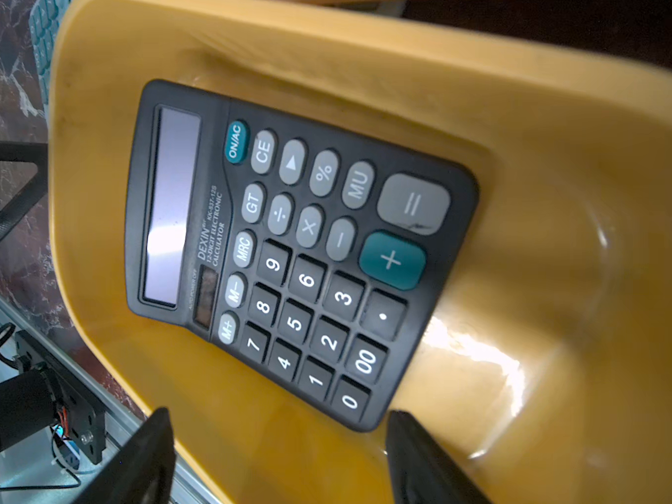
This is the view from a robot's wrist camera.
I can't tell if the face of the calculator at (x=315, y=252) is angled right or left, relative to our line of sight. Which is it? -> Left
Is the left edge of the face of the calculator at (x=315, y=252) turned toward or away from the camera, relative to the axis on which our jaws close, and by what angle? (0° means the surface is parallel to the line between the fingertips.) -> 25° away from the camera
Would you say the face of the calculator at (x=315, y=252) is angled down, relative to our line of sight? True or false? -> True
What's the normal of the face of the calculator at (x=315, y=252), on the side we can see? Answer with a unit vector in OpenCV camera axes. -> [-0.27, 0.25, -0.93]
